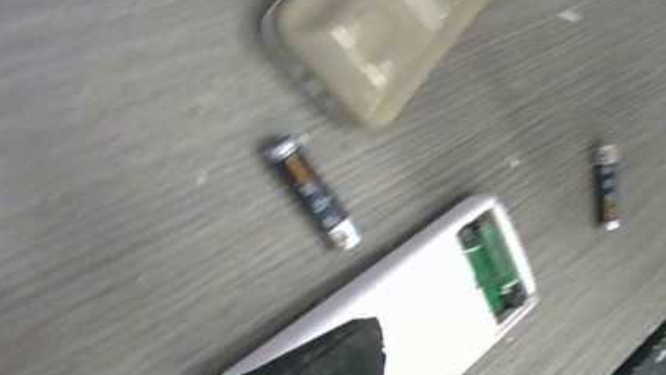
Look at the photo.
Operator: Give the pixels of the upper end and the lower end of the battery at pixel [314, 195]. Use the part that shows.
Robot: [273, 139] and [352, 247]
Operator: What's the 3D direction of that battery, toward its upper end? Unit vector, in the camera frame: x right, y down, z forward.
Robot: x=-0.53, y=-0.80, z=-0.26
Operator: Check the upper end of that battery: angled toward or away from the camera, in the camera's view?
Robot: Toward.
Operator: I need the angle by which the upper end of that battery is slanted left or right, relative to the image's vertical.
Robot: 36° left.
